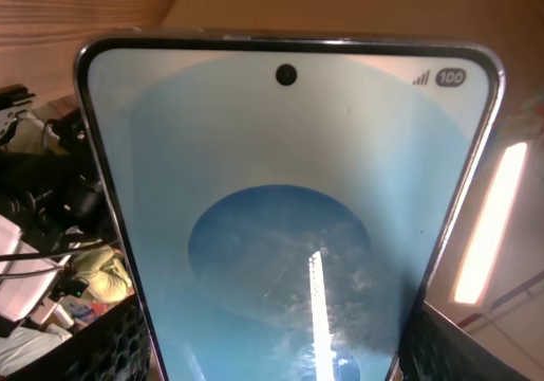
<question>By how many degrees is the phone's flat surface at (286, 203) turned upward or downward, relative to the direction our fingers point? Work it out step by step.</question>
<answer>Normal (right, down, forward): x=-0.06, y=0.50, z=-0.86
Fingers: x=0.02, y=-0.44, z=0.90
Result: Down by 4°.</answer>
